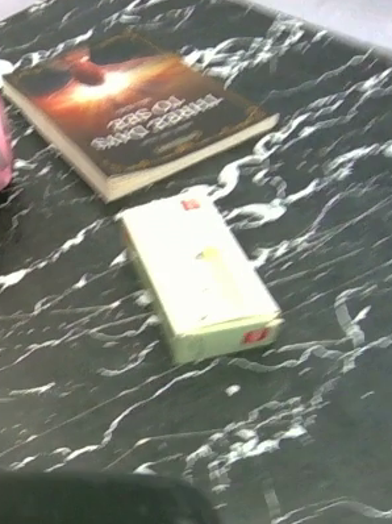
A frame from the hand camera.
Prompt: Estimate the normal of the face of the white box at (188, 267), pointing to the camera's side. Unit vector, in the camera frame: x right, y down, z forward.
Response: x=0.03, y=-0.66, z=-0.75

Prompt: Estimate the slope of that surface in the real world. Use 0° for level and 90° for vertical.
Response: 1°.

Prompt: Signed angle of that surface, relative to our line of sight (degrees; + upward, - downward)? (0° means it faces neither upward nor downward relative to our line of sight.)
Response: 41

